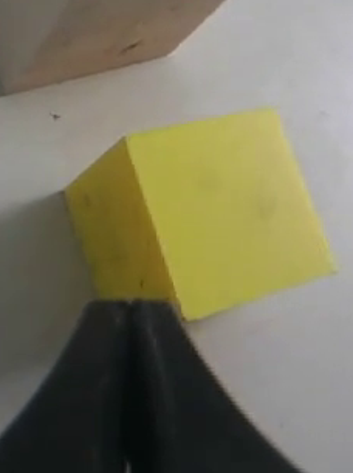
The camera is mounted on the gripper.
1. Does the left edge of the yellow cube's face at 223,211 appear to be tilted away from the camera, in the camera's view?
No
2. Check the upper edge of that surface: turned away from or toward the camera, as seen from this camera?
Away
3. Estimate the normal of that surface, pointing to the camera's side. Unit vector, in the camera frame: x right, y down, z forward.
(0.45, -0.24, -0.86)
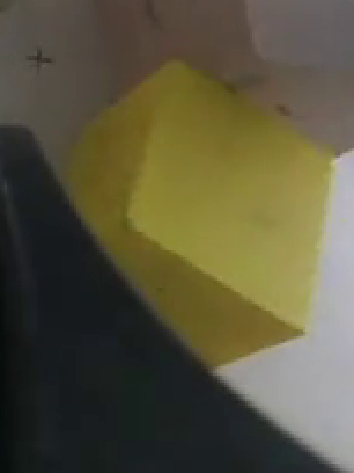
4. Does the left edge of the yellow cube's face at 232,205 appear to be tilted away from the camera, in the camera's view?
No
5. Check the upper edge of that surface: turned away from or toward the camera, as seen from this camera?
Away
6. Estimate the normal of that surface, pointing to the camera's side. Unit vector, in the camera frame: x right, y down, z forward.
(0.54, -0.31, -0.78)
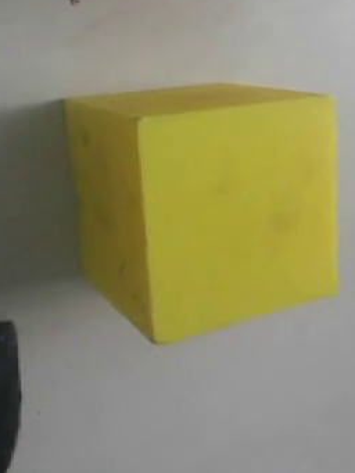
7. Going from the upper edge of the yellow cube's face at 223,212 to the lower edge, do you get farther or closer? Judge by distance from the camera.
Farther
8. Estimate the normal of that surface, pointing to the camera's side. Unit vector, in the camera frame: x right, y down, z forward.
(0.44, 0.24, -0.87)
